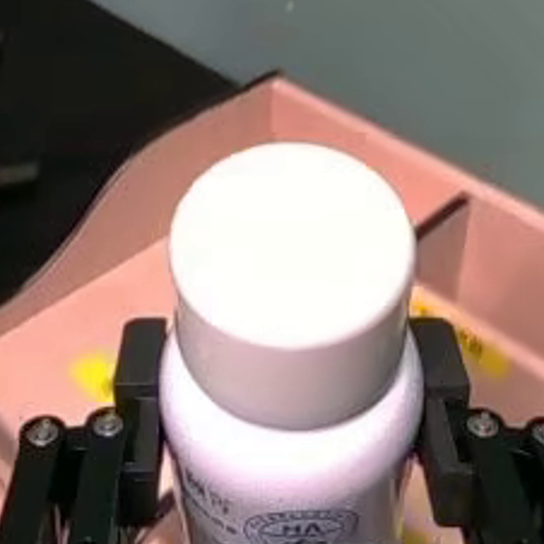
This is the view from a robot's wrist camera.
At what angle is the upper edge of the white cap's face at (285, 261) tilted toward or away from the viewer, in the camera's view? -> 38 degrees away from the viewer
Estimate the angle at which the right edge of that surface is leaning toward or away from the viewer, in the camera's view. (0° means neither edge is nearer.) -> 3 degrees toward the viewer
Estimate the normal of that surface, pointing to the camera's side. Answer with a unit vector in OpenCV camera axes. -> x=-0.05, y=-0.60, z=-0.80
